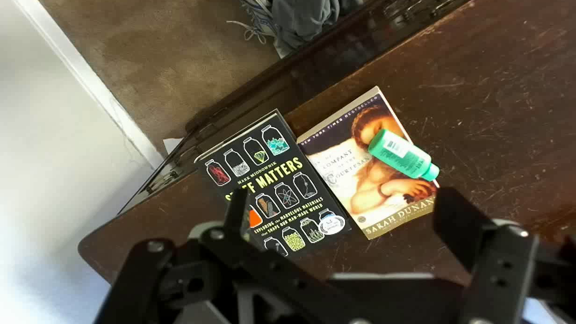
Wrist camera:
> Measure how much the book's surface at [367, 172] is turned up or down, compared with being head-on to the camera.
29° down.
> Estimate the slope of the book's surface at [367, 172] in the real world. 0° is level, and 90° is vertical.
2°.
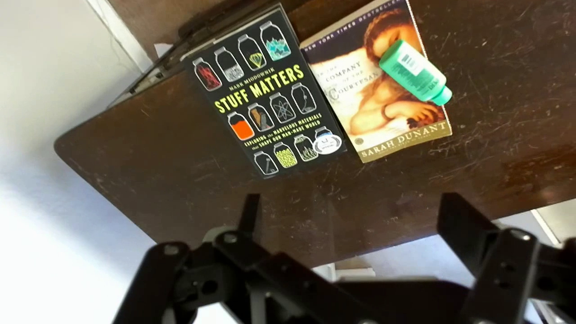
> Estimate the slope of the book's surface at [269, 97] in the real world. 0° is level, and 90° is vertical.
1°.
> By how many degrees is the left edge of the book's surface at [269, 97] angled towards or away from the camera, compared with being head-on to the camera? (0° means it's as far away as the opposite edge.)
7° away.
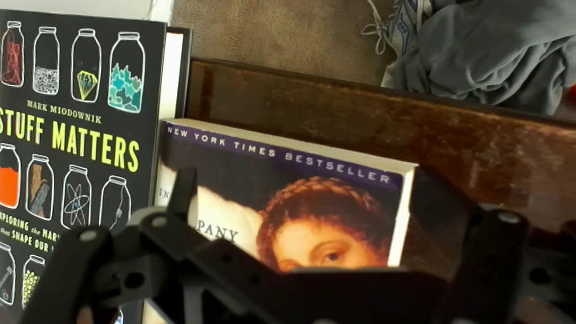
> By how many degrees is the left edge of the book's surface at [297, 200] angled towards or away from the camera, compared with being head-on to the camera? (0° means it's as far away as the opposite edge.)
18° away.
